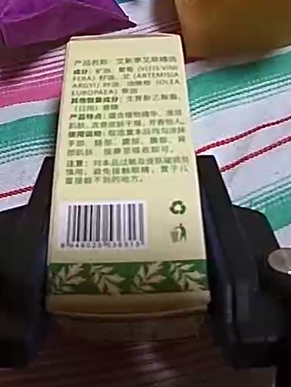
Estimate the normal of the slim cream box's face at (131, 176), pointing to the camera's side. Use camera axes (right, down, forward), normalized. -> x=-0.02, y=-0.42, z=-0.91
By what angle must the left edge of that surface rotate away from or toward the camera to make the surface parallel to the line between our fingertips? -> turn it 3 degrees toward the camera
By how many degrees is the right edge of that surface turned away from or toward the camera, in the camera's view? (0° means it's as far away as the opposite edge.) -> 3 degrees toward the camera
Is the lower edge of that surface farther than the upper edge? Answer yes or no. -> no
